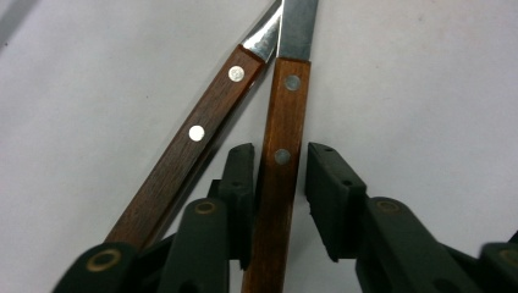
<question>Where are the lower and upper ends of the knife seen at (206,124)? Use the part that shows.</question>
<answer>(124,250) and (285,4)</answer>
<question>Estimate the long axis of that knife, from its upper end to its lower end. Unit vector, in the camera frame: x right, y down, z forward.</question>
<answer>x=-0.55, y=0.84, z=0.01</answer>
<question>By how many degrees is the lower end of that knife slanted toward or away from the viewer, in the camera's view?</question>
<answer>Away by 4°</answer>
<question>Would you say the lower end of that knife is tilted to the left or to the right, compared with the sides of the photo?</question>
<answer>Left</answer>
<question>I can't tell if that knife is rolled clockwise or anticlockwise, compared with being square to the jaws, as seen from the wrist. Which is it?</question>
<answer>Clockwise</answer>
